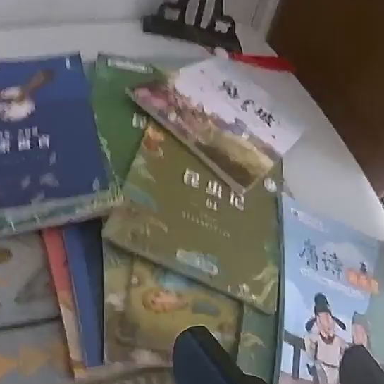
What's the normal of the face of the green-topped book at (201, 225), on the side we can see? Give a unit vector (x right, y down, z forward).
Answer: (0.33, -0.62, -0.71)
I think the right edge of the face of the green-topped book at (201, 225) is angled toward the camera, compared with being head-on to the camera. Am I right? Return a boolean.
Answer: False
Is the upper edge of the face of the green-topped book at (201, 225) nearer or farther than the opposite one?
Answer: Farther
